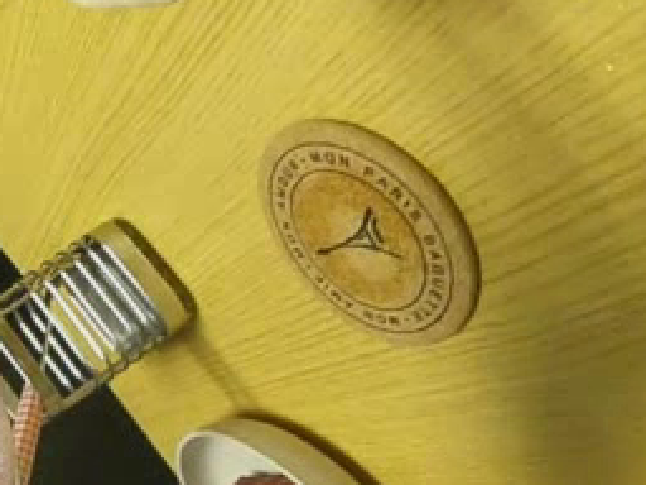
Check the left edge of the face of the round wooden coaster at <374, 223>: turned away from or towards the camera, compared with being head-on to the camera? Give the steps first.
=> Normal (right, down, forward): x=-0.62, y=0.49, z=-0.61
Result: Away
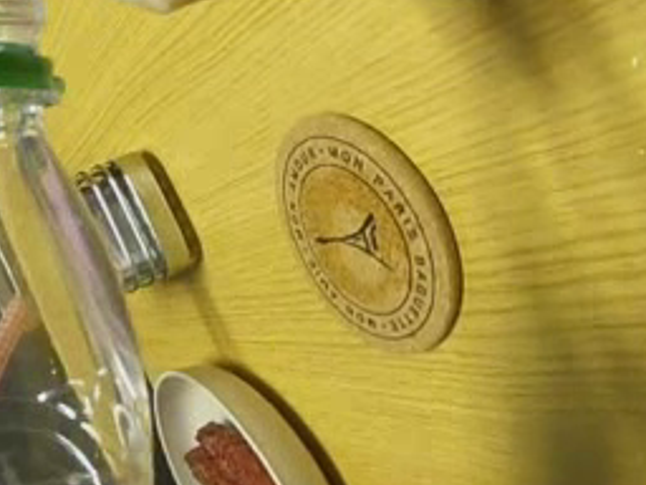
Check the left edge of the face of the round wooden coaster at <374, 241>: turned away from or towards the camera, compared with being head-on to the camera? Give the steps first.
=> Normal (right, down, forward): x=-0.76, y=0.36, z=-0.54
Result: Away
